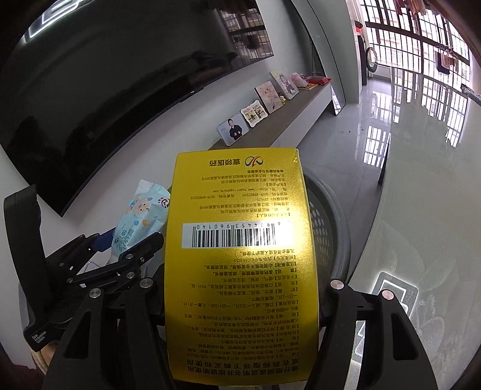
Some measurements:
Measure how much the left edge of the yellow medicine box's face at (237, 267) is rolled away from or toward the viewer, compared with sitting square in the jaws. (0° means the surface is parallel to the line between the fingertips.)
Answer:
away from the viewer by 2 degrees
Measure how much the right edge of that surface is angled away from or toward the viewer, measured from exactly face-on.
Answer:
toward the viewer by 3 degrees
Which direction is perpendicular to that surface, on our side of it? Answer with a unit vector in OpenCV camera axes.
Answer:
x=-0.04, y=-0.45, z=-0.89
